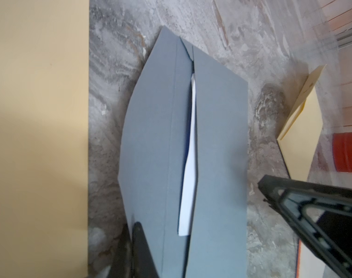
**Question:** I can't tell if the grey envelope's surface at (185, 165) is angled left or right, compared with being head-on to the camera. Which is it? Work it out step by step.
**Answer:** Normal (right, down, forward): (0.69, -0.08, -0.72)
Result: right

